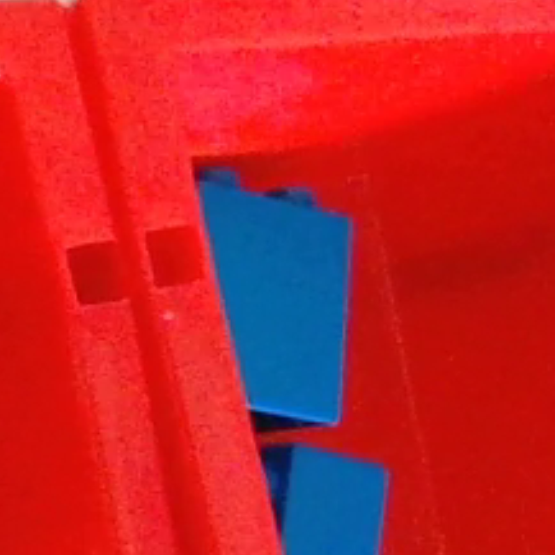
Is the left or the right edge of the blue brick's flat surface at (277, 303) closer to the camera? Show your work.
Normal (right, down, forward): (0.61, -0.22, -0.76)
Result: Left.

